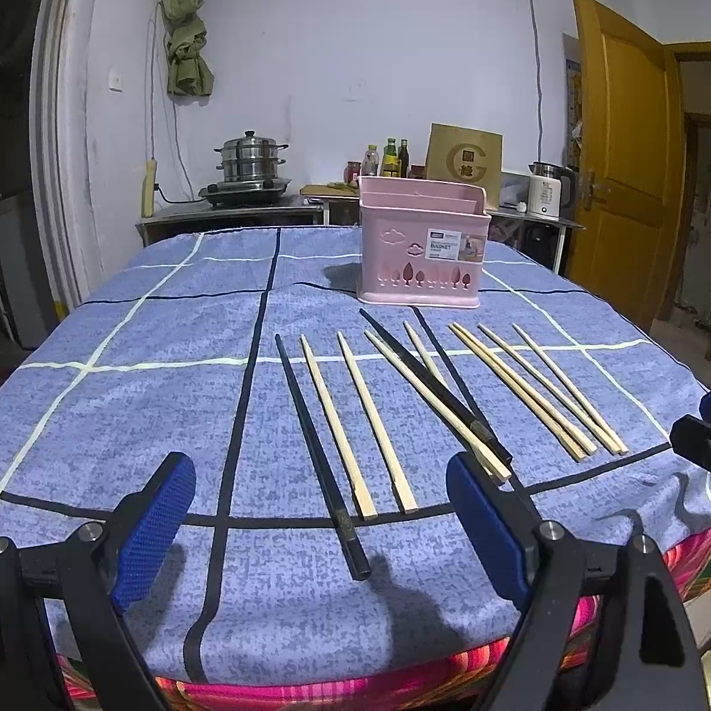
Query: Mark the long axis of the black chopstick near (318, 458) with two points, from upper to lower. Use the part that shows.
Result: (276, 334) and (363, 580)
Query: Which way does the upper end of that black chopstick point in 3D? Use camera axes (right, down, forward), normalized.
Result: x=-0.33, y=-0.49, z=0.81
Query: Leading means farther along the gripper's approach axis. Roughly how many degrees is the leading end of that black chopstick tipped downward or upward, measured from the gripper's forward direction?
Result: Up by 15 deg.
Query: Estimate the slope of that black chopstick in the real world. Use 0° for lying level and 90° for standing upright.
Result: 1 deg.
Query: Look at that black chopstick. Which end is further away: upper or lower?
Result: Upper.
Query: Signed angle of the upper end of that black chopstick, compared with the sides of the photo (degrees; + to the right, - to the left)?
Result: -20
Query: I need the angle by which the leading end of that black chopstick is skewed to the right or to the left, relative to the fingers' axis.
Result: Left by 15 deg.
